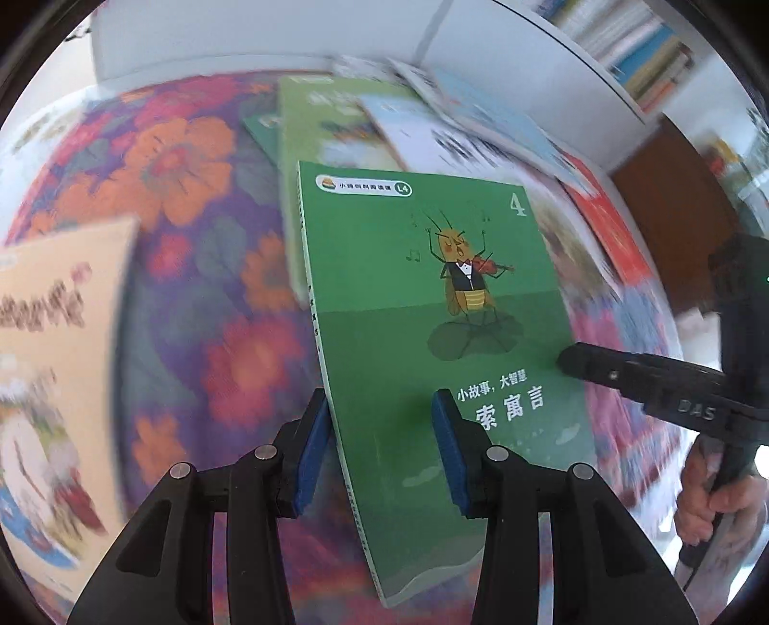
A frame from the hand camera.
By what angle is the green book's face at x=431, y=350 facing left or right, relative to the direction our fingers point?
20 degrees right
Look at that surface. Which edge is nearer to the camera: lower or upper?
lower
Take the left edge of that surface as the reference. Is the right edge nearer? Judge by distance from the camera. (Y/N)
N
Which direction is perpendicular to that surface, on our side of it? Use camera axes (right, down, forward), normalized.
(0.32, -0.31, -0.90)
